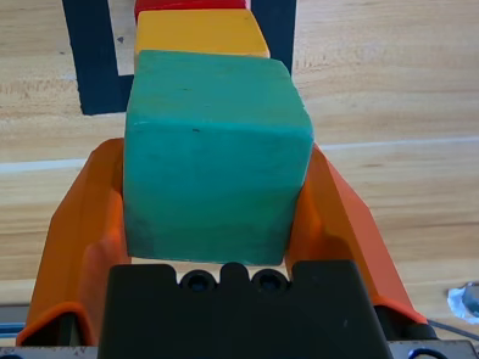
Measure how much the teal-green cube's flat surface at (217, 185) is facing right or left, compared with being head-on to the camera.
right by 3 degrees
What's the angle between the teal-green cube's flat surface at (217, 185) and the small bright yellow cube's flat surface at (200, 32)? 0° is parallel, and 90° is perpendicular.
87 degrees
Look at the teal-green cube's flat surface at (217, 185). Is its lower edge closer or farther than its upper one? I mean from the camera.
farther
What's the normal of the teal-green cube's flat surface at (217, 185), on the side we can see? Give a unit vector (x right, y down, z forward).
x=0.08, y=0.59, z=-0.80
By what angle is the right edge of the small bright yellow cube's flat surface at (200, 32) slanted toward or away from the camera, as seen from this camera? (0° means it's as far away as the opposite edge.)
away by 4 degrees
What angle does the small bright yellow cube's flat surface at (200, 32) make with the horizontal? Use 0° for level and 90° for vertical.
88 degrees
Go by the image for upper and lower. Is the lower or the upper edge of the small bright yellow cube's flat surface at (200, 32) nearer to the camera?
lower
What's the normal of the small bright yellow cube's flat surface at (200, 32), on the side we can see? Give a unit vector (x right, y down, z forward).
x=0.08, y=-0.77, z=-0.63
